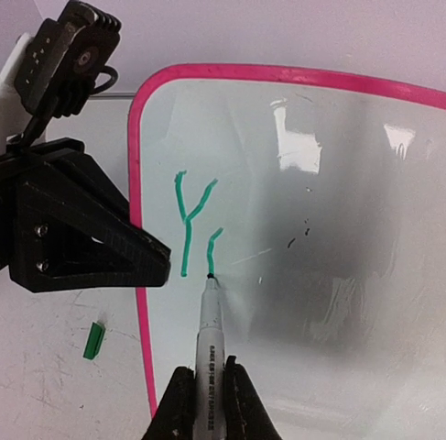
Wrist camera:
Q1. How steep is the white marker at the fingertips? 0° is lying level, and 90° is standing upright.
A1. 30 degrees

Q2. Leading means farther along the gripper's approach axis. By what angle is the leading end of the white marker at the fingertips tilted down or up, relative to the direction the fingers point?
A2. Down by 2 degrees

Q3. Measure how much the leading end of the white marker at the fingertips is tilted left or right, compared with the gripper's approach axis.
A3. Right by 1 degree

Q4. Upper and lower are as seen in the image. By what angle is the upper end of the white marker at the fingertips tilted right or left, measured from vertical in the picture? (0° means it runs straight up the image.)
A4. Right by 1 degree

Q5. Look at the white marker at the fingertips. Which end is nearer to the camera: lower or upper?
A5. Lower

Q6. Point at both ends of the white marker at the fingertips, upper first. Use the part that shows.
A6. (210, 274) and (209, 439)

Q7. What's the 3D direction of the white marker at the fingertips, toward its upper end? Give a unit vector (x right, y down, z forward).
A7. (-0.03, -0.41, 0.91)

